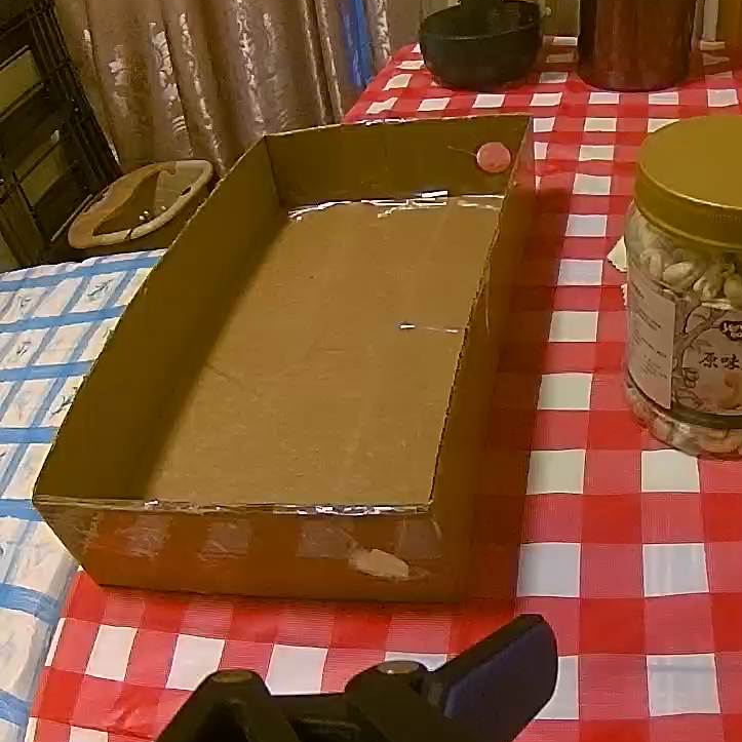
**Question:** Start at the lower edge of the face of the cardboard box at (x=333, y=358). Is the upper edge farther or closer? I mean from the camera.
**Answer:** farther

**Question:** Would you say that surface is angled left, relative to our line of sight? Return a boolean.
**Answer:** true

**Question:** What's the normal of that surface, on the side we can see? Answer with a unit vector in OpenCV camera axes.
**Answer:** x=-0.25, y=-0.73, z=-0.64

